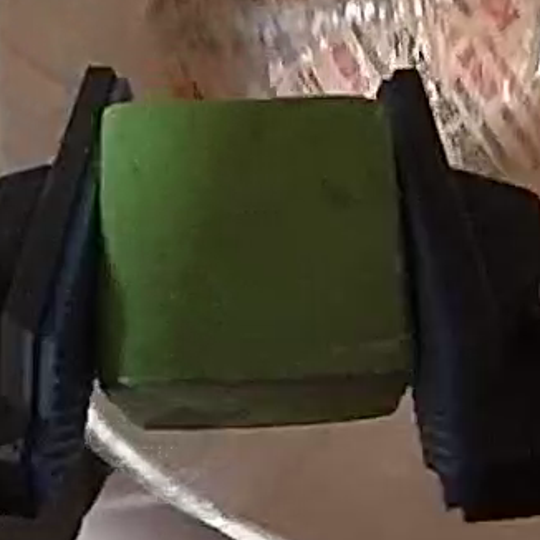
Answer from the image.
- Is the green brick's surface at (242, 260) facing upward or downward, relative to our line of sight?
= Up
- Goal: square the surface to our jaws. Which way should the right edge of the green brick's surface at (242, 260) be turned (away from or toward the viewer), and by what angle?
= Turn it 1 degree away from the viewer
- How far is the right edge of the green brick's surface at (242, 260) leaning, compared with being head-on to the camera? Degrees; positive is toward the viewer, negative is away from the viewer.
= 2
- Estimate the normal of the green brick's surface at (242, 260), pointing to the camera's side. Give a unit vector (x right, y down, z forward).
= [0.00, -0.33, -0.94]
